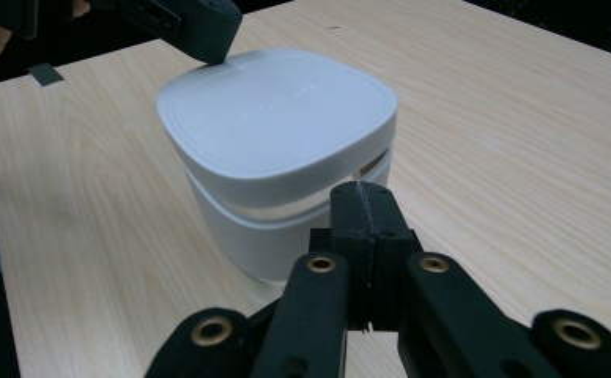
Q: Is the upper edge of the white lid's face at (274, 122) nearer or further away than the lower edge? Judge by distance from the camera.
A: further away
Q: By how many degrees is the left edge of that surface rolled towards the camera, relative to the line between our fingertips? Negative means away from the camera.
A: -2
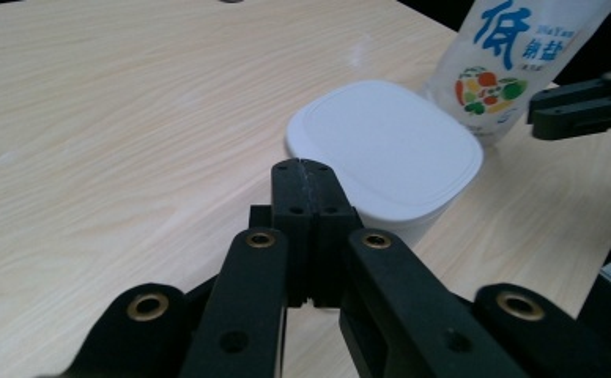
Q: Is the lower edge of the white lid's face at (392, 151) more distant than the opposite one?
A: no
